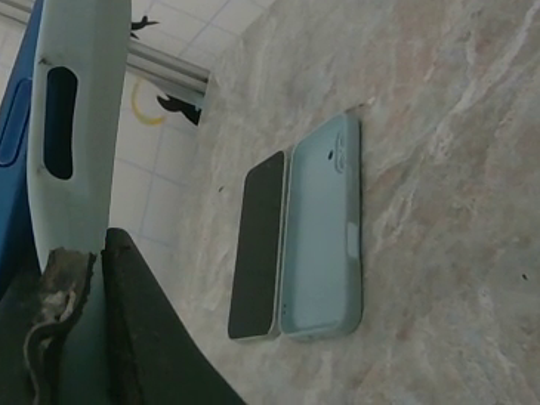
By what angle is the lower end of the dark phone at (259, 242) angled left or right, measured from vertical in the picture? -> Left by 6 deg.
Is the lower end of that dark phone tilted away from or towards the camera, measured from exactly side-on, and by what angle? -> Towards by 19 deg.
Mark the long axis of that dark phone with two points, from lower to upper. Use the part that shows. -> (248, 343) and (268, 149)
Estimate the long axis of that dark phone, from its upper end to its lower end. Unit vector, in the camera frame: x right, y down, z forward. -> (-0.12, 0.92, -0.37)
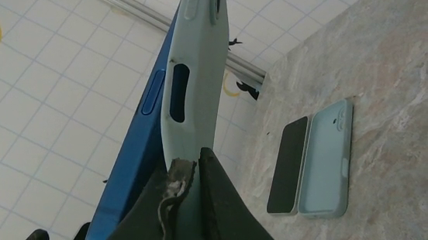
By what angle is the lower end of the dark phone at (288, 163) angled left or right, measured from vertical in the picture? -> Left by 11 deg.
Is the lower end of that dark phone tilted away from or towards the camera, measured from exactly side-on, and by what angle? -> Towards by 21 deg.
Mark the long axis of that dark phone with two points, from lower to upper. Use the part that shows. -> (278, 216) and (298, 114)
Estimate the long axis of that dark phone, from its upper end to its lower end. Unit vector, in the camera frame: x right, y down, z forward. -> (-0.32, 0.86, -0.40)
